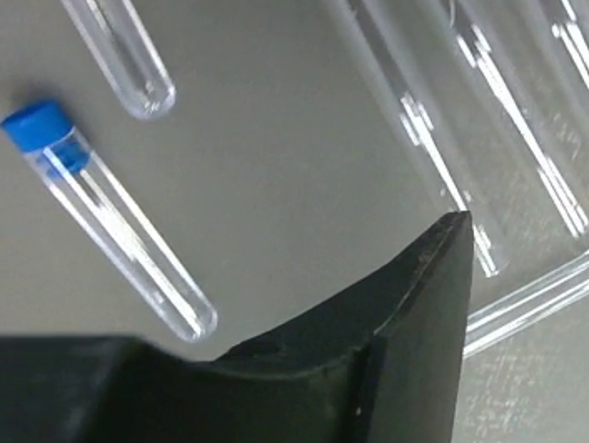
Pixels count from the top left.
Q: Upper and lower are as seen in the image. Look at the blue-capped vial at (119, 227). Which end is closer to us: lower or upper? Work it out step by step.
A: Ends: lower (207, 335); upper (21, 109)
Axis, upper to lower (right, down, forward): (0.44, 0.74, 0.52)
Result: upper
